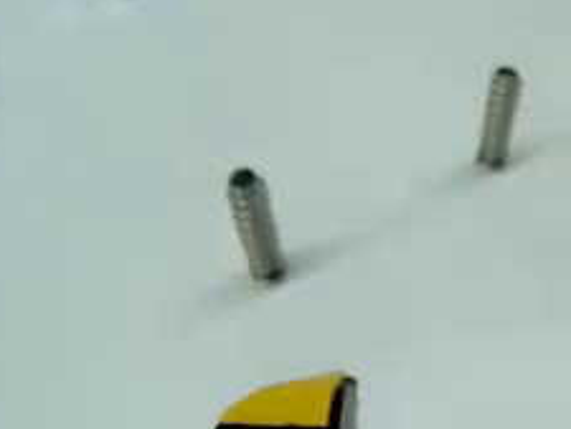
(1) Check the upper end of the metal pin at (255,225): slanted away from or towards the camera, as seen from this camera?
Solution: Towards.
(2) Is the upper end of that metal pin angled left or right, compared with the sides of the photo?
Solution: Left.
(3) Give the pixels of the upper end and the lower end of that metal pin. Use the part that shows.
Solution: (240,168) and (272,281)
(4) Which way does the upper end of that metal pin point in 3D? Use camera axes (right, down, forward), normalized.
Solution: x=-0.14, y=-0.67, z=-0.73
